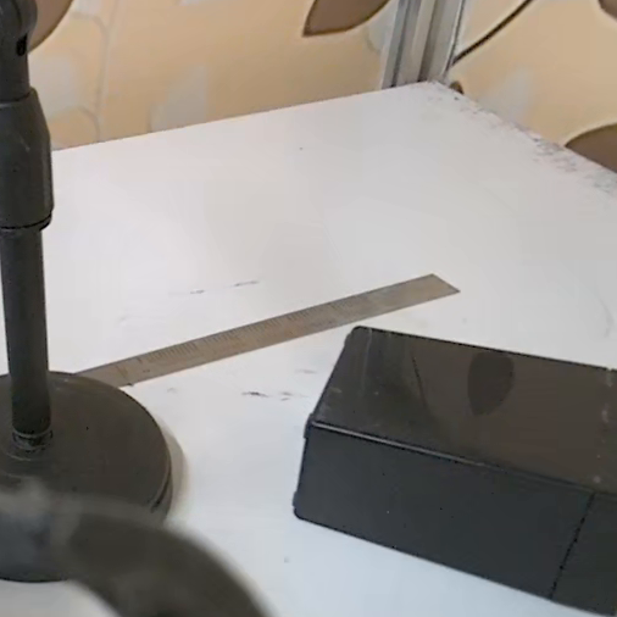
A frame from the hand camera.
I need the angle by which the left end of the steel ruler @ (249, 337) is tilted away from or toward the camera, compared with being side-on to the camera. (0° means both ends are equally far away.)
31 degrees toward.
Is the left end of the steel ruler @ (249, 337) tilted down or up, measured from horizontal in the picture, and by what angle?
16 degrees down.
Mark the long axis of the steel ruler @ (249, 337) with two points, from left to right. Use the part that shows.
(76, 386) and (456, 279)
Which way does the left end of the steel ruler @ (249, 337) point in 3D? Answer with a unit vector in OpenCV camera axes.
[-0.81, 0.21, -0.55]
